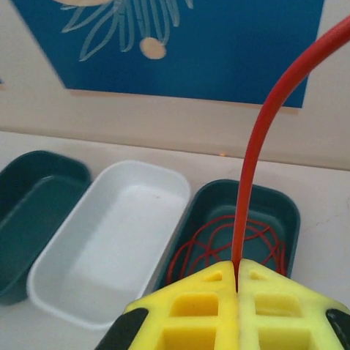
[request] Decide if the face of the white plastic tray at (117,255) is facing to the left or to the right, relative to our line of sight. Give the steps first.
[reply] Normal (right, down, forward): x=-0.18, y=-0.56, z=-0.81
Result: to the left
